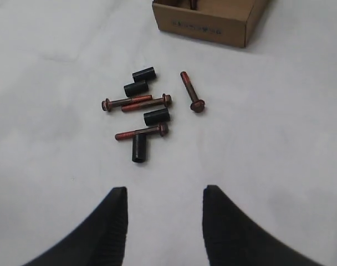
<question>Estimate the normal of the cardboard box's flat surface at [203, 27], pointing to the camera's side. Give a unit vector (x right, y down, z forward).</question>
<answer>(-0.48, 0.80, -0.36)</answer>
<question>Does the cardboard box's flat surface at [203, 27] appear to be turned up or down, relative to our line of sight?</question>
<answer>Down</answer>
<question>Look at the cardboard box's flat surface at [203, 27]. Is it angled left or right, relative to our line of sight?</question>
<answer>Left</answer>
